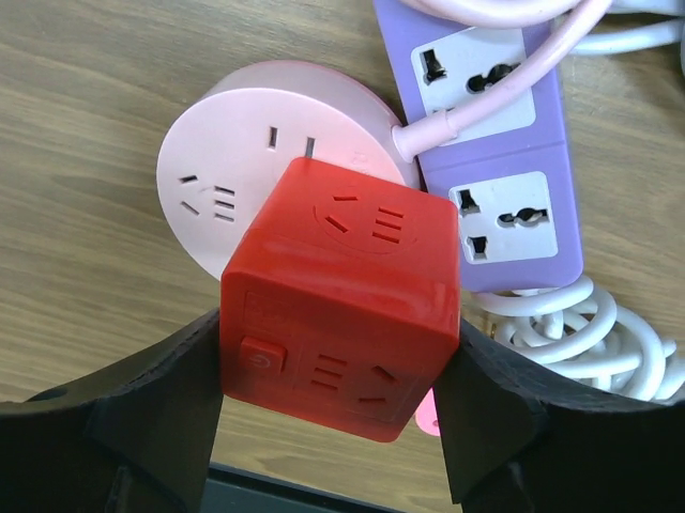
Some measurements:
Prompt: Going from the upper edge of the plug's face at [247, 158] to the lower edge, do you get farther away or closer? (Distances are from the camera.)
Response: Farther away

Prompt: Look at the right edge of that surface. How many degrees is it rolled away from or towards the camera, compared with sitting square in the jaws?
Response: 11 degrees towards

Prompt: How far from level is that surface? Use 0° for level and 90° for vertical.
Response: 11 degrees

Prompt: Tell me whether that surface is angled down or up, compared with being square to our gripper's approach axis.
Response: Up

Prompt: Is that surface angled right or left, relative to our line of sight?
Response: Left

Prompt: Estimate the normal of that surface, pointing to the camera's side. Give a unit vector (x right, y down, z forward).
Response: x=-0.19, y=0.56, z=-0.81

